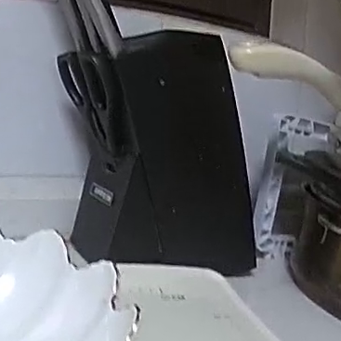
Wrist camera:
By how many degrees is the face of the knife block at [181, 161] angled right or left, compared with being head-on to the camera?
30 degrees right
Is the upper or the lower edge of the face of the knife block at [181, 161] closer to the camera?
upper
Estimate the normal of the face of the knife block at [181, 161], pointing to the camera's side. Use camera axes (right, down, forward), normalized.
[0.46, 0.26, -0.85]
